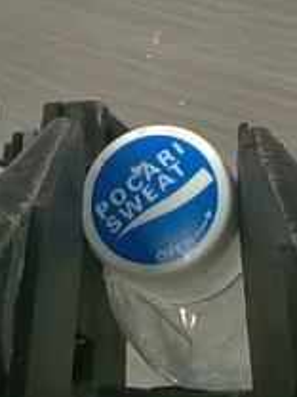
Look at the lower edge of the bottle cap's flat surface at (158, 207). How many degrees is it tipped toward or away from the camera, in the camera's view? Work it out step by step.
Normal (right, down, forward): x=-0.22, y=-0.21, z=-0.95
Result: toward the camera by 12 degrees
